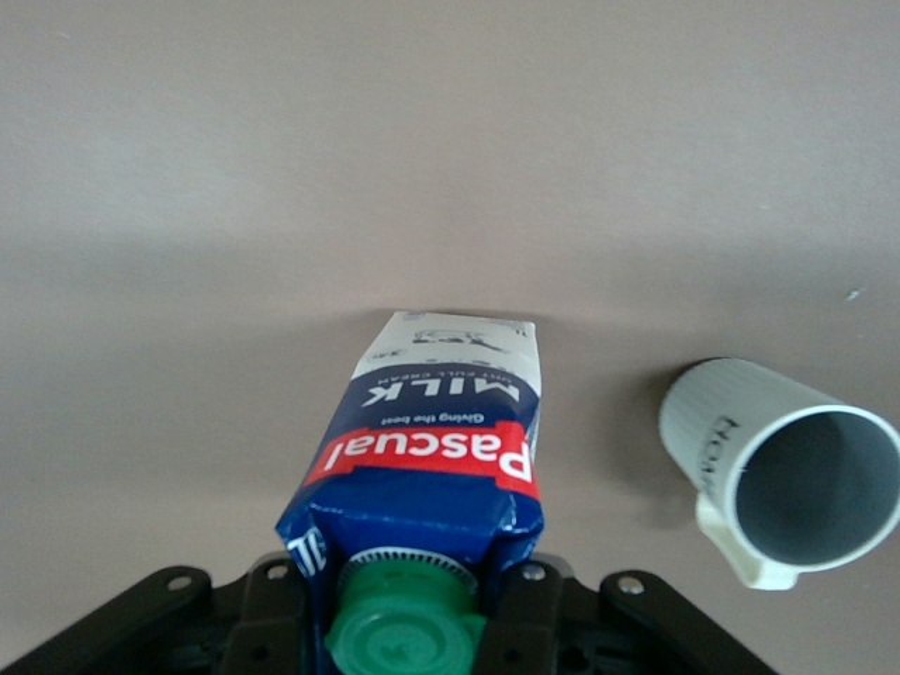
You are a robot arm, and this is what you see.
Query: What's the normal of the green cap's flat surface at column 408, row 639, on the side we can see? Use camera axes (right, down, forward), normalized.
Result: [-0.07, 0.29, -0.96]
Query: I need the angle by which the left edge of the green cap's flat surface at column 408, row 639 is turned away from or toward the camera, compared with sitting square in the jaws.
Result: 3 degrees away.
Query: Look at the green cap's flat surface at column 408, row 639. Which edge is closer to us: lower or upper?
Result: Upper.
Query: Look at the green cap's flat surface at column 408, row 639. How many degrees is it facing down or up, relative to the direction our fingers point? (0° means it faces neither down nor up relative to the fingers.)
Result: 12 degrees down.
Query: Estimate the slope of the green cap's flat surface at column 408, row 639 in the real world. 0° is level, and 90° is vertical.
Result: 5 degrees.
